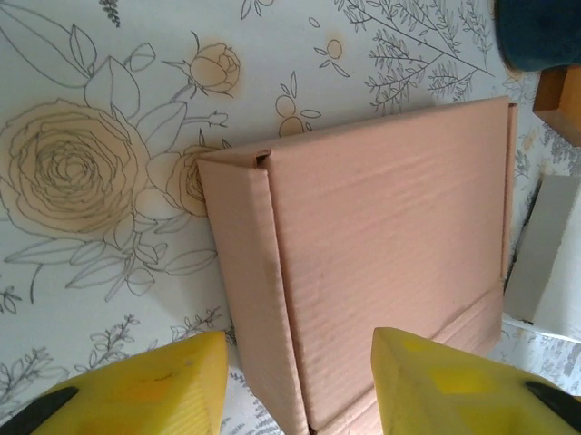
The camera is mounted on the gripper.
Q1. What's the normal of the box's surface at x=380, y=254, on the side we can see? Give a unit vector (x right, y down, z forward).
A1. x=0.59, y=0.16, z=-0.79

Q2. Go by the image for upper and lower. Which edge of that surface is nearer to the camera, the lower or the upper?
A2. upper

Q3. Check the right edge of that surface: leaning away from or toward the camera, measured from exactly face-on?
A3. away

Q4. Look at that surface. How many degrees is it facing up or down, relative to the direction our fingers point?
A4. up by 13°

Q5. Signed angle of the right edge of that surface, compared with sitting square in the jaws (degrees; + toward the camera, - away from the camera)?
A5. -37

